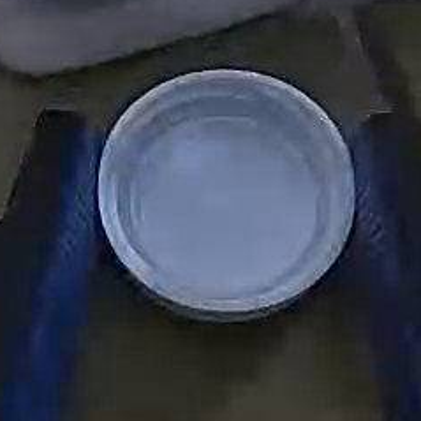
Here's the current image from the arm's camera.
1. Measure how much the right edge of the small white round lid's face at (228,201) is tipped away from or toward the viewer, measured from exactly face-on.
6 deg away from the viewer
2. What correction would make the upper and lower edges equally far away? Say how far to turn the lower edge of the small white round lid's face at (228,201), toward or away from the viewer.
turn it 2 deg away from the viewer
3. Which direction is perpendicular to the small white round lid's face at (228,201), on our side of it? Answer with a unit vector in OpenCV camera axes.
(0.09, -0.03, -1.00)
